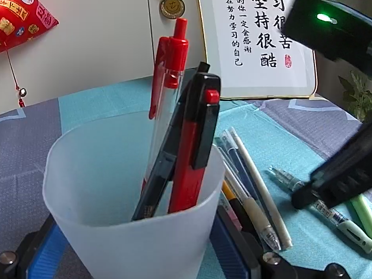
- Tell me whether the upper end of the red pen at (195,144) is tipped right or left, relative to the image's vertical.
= right
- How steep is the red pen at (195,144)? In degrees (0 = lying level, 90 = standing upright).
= 72 deg
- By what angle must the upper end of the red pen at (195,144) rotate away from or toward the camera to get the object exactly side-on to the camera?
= turn it away from the camera by 22 deg
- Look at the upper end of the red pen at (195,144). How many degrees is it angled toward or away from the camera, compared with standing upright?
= away by 17 deg
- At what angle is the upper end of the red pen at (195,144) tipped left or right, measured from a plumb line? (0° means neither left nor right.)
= right by 7 deg
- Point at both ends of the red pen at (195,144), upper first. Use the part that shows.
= (206,73) and (181,215)
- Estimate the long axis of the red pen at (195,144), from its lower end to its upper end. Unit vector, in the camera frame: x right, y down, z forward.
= x=0.15, y=-0.93, z=-0.32
